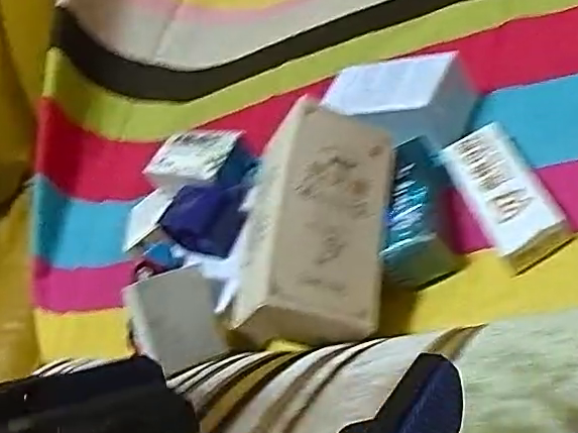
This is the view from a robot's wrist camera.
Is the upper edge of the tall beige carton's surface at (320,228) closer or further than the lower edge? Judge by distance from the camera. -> further
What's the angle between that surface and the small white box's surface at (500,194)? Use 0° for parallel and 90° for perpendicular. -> 60 degrees
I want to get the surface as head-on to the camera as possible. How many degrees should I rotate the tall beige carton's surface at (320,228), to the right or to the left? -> turn it to the left by 24 degrees
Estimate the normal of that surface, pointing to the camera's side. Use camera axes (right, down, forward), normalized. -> (0.34, -0.34, -0.88)
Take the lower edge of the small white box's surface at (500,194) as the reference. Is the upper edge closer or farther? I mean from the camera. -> farther
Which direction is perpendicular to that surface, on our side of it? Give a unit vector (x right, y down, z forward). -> (-0.59, -0.56, -0.58)
